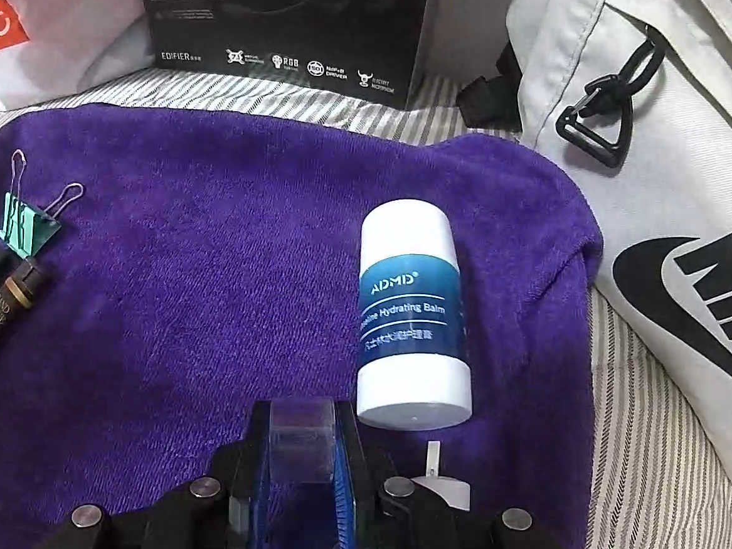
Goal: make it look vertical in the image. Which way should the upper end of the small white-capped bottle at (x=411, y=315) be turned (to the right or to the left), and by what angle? turn it right by 3 degrees
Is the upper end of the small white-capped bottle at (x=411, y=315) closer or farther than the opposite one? farther
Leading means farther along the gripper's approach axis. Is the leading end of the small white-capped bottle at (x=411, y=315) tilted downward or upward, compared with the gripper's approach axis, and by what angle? up by 47 degrees
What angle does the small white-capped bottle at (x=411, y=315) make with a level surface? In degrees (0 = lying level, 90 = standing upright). 0 degrees
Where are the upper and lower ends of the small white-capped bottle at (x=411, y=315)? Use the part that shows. (x=402, y=199) and (x=413, y=430)
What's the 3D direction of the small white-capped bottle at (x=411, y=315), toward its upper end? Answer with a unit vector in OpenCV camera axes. [0.01, -0.82, 0.57]
